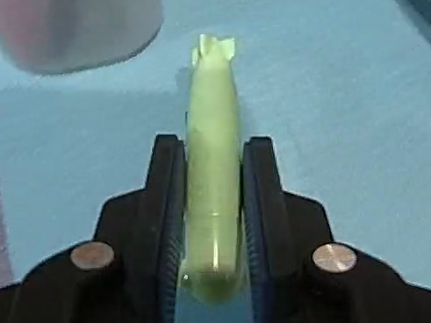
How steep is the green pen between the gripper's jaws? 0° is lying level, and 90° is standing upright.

8 deg

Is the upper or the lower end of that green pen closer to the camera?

Lower

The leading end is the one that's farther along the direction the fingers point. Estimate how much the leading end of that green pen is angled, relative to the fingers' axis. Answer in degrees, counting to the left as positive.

1

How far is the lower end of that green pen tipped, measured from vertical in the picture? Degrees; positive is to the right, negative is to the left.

1

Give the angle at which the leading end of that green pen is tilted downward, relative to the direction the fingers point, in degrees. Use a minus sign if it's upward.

-28

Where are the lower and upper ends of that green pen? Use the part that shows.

216,302 and 212,34

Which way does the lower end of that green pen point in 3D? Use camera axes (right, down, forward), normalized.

x=0.01, y=0.85, z=-0.52

